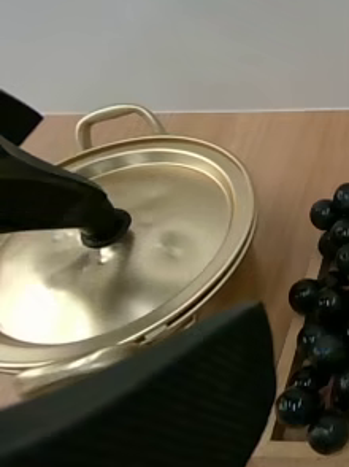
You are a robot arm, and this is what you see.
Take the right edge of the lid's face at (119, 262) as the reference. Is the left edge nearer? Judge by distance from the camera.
No
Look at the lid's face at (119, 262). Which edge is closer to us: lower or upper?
The lower edge
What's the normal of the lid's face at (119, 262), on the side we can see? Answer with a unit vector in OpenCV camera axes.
(-0.38, -0.63, -0.68)
